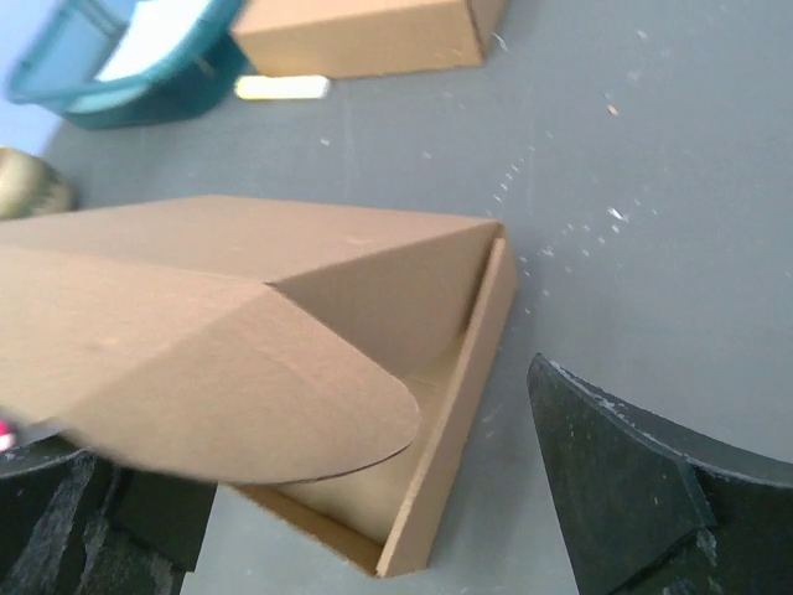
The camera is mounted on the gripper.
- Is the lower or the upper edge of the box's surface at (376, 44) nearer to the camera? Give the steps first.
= Normal (right, down, forward): [-0.35, 0.85, -0.39]
Result: the upper edge
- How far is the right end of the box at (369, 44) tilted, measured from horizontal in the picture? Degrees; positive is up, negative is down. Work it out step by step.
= Ends: right (501, 41); left (234, 48)
Result: 1
